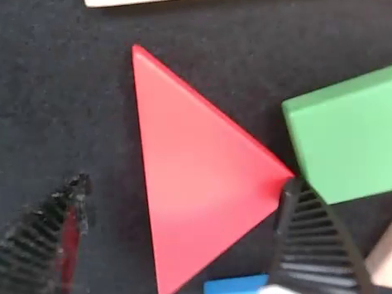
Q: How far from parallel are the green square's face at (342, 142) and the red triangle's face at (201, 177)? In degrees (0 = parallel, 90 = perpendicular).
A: 3°
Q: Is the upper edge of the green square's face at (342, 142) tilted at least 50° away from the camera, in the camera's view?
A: No
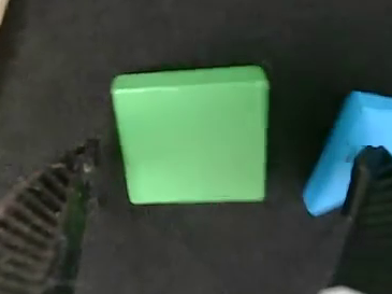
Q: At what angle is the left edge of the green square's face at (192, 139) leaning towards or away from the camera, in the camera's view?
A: 1° towards the camera
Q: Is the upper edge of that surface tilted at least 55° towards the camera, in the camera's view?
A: No
